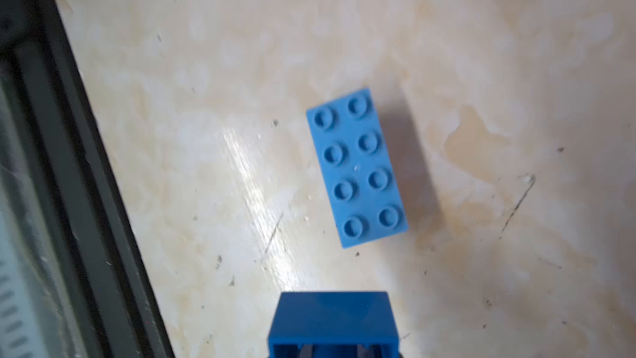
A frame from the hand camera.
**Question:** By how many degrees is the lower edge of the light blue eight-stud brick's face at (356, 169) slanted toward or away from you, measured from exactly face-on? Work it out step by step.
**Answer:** Normal (right, down, forward): x=-0.21, y=-0.08, z=-0.97
Result: 6 degrees toward

